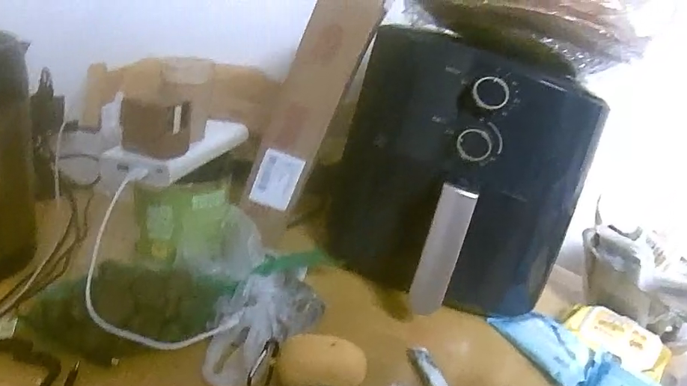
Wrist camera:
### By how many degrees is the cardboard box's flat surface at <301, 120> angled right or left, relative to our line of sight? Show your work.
Normal (right, down, forward): (-0.06, 0.28, -0.96)
Result: left by 7°

